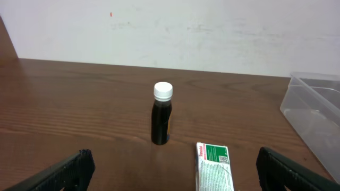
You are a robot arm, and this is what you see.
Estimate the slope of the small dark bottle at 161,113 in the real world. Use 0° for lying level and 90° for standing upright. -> 84 deg.
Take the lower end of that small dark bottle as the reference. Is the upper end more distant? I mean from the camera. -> No.
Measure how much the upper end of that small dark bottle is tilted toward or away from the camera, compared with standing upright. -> 6 deg away from the camera.
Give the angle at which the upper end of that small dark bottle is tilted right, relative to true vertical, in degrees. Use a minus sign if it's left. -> 2
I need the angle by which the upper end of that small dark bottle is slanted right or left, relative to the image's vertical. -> 5 deg right.
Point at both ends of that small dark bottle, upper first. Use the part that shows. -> 164,82 and 159,145
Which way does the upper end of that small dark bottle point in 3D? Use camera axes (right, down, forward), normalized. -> (0.09, -0.90, -0.43)
